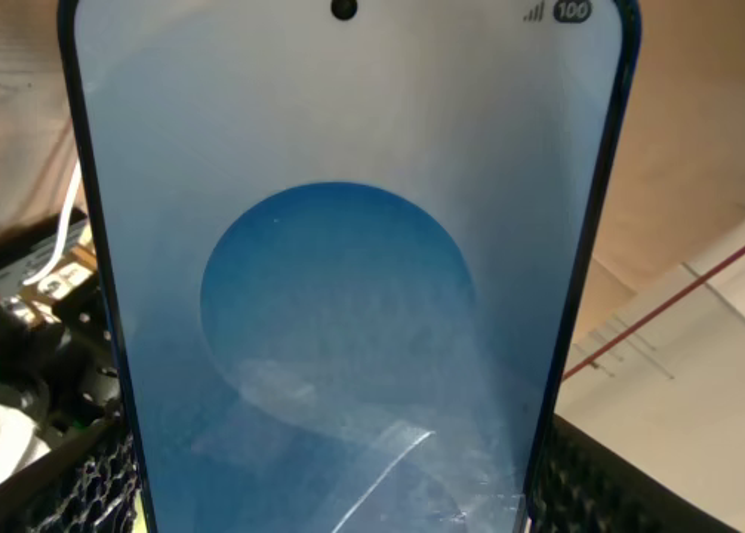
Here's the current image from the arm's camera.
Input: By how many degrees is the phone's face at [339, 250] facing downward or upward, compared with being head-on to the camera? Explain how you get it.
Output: Normal (right, down, forward): x=0.05, y=0.36, z=-0.93
Result: 19 degrees down
